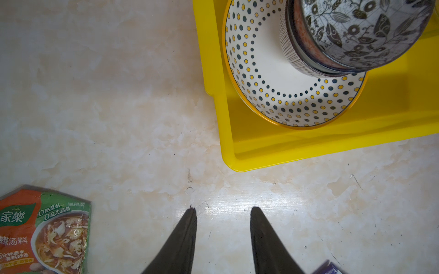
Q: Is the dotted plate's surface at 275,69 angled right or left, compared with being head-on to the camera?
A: right
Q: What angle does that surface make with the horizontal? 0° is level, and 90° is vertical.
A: 4 deg
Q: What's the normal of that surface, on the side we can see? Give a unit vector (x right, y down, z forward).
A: x=0.13, y=0.06, z=-0.99
